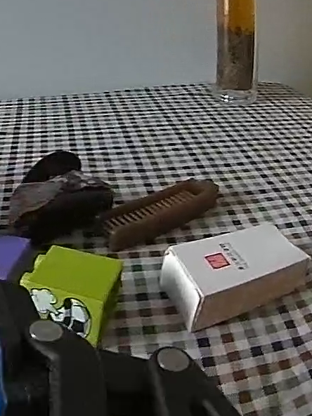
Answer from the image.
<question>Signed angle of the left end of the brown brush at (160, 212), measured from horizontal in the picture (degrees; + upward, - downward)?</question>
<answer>-23</answer>
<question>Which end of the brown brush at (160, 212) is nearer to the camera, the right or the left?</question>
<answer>left</answer>
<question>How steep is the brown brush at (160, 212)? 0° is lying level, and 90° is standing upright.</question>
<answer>1 deg</answer>
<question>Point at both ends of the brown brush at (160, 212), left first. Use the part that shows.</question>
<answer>(101, 236) and (217, 186)</answer>
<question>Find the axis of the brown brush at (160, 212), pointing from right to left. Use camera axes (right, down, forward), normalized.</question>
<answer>[-0.74, 0.28, -0.60]</answer>
